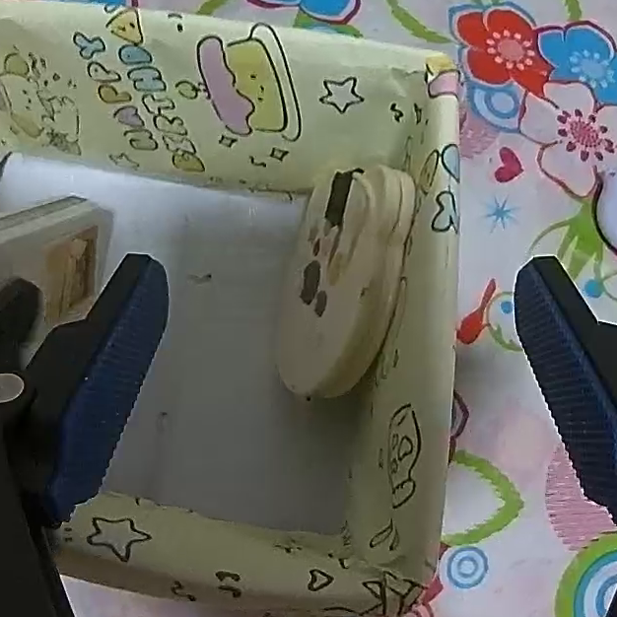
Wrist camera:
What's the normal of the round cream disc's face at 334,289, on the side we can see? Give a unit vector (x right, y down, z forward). x=-0.91, y=-0.17, z=-0.38
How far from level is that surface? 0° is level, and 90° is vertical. 67 degrees
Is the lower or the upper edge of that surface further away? the upper edge
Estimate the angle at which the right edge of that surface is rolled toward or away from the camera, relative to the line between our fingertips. toward the camera by 63 degrees
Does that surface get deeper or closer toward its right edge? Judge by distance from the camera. closer
